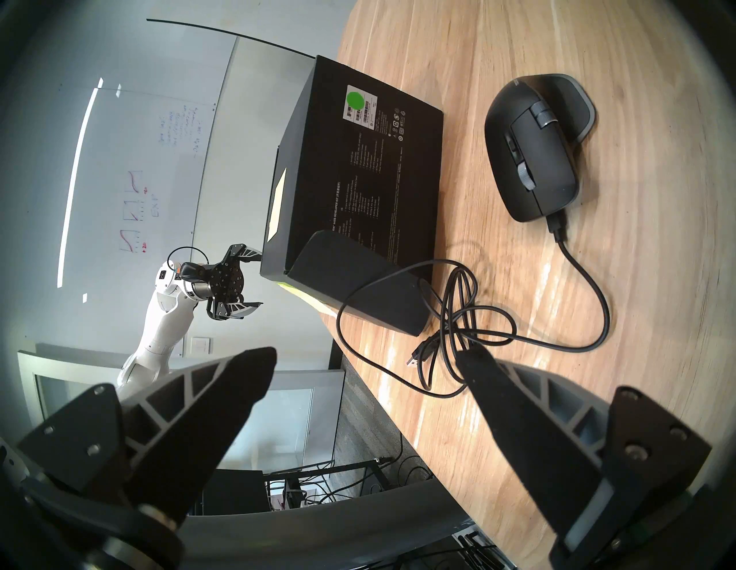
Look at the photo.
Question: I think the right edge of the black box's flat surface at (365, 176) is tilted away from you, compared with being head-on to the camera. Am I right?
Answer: yes

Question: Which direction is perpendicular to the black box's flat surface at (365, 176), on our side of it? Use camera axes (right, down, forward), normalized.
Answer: (0.45, 0.02, -0.89)

